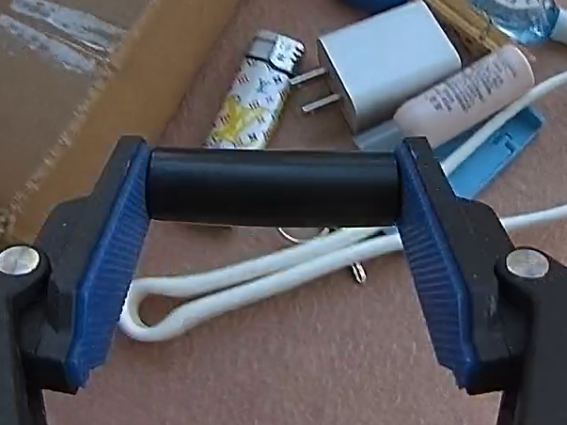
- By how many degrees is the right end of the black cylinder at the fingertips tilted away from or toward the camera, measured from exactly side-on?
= toward by 2°
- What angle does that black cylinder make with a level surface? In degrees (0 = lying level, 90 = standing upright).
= 3°
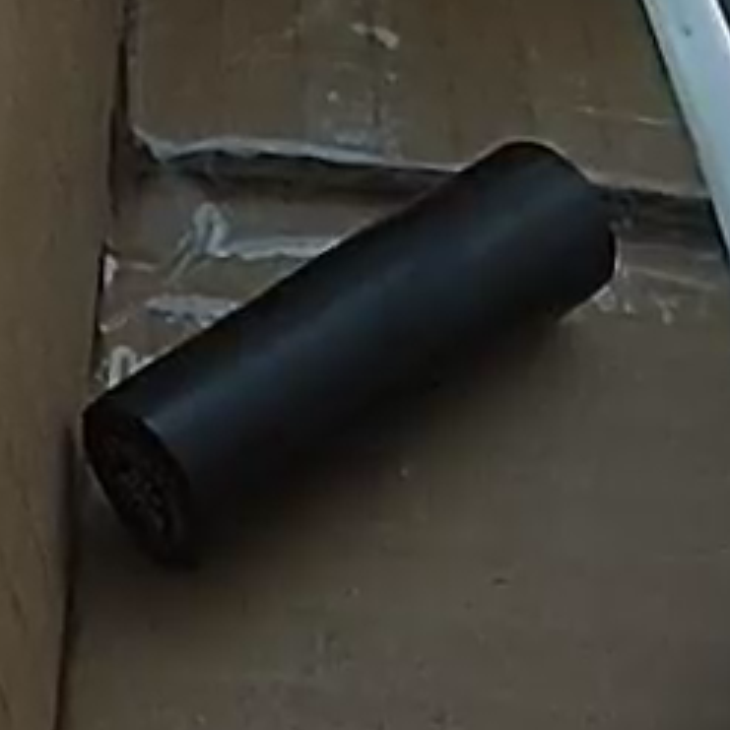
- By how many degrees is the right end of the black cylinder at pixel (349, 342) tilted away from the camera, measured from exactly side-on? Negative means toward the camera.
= 32
